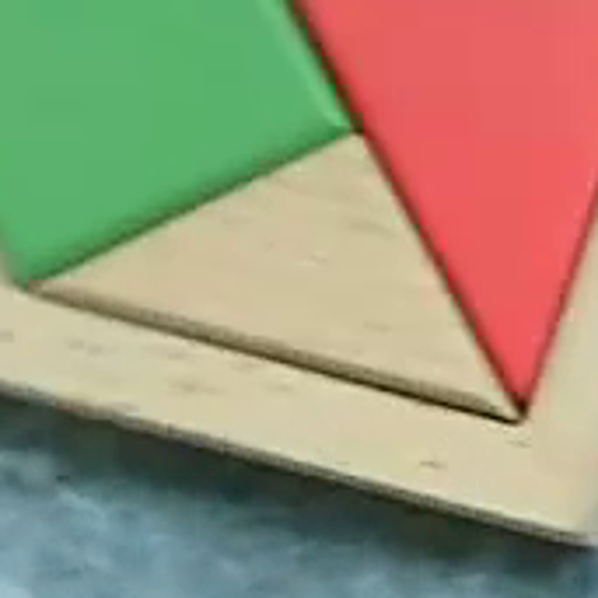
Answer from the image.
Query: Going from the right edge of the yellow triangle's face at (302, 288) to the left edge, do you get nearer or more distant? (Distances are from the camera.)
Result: More distant
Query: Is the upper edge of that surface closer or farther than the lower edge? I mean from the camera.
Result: Farther
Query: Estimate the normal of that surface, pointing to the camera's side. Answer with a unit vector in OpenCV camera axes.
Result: x=-0.35, y=-0.31, z=-0.88
